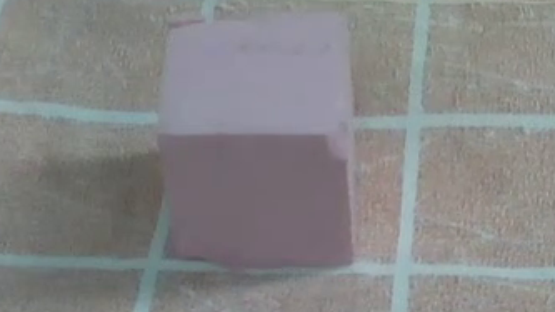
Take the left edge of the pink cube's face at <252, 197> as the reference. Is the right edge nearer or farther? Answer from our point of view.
Nearer

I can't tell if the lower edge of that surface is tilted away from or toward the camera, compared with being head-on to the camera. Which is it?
Away from the camera

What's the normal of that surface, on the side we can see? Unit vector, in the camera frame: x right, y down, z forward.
x=-0.10, y=0.70, z=-0.71

